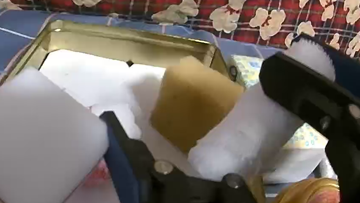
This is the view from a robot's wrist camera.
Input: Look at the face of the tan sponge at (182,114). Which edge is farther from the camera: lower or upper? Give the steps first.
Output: Normal (right, down, forward): [-0.55, 0.32, -0.77]
Result: the lower edge
